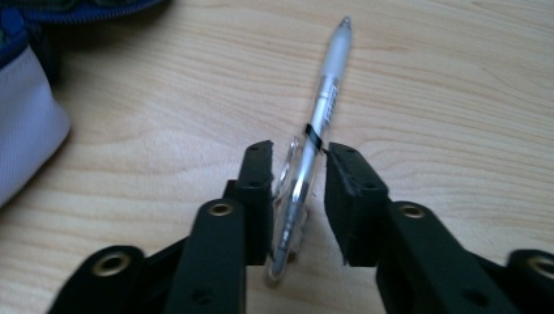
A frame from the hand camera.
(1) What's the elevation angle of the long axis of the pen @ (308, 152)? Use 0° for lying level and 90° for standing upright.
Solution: 1 degree
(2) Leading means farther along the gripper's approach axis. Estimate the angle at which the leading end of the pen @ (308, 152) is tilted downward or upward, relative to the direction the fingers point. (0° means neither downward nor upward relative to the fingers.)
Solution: 45 degrees upward
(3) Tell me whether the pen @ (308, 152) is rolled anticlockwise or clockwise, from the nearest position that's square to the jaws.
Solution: clockwise
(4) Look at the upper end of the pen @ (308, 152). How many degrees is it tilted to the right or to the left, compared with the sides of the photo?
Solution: 16 degrees to the right
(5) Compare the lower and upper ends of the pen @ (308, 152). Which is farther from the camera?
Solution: the upper end
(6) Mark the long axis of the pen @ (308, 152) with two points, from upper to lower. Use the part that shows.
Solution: (347, 17) and (271, 281)
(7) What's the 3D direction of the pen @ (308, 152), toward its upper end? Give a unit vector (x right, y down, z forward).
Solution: (0.29, -0.85, 0.44)
